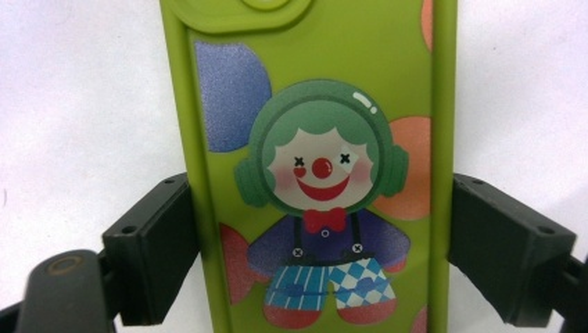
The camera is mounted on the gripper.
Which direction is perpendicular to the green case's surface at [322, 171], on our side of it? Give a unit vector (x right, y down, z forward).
[0.01, 0.20, -0.98]
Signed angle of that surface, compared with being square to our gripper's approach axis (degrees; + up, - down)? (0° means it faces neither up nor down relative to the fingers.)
6
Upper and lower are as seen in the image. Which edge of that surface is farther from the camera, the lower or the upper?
The lower edge.
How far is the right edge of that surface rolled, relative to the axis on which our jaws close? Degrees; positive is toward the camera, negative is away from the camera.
0
